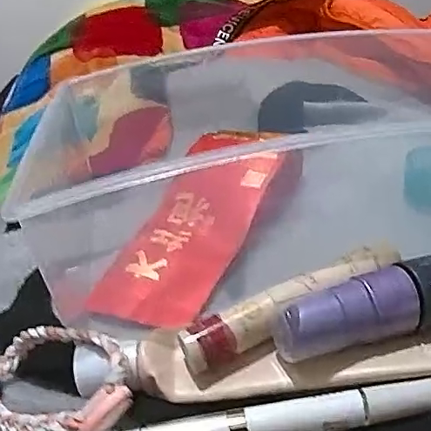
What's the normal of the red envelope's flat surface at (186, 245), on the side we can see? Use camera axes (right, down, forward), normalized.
[0.15, 0.53, -0.84]
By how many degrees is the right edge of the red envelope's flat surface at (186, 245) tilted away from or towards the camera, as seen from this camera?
away by 8°
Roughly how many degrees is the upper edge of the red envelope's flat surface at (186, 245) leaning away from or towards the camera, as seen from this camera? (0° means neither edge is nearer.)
towards by 35°
